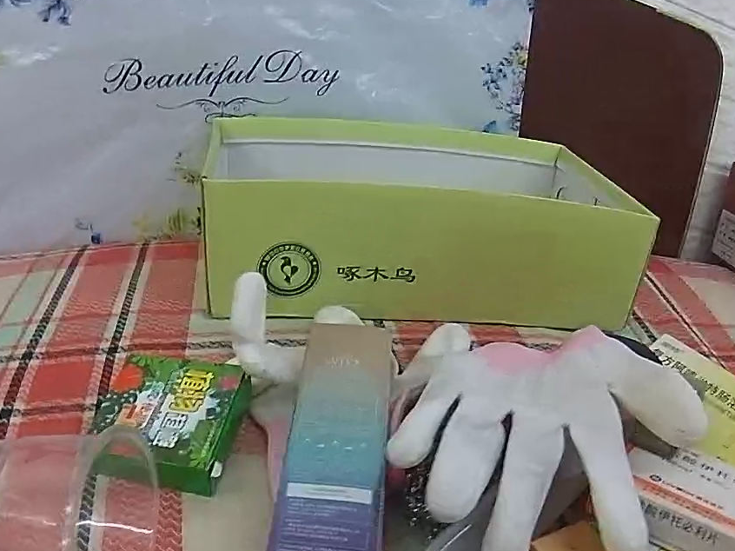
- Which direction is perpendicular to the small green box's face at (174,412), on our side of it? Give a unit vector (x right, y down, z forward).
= (0.03, -0.80, -0.60)
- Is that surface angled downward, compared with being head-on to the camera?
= Nope.
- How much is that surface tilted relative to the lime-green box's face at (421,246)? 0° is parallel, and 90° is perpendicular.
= 82°.
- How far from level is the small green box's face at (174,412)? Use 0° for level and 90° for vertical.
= 12°.
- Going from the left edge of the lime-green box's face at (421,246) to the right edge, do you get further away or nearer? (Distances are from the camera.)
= Further away.
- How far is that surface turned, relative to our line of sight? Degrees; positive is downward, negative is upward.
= 27
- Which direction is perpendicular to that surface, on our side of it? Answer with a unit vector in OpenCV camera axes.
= (0.15, 0.48, -0.87)
